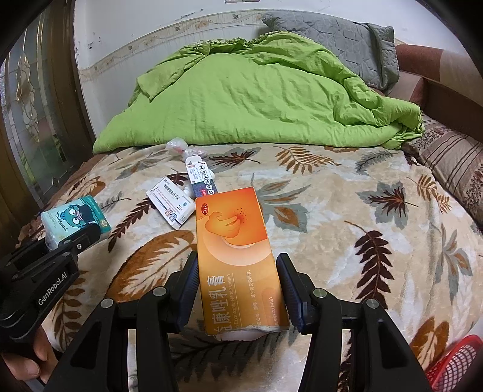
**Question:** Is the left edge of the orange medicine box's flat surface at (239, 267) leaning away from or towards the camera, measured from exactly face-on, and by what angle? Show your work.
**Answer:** Normal (right, down, forward): (-0.04, -0.66, -0.75)
Result: 3° away from the camera

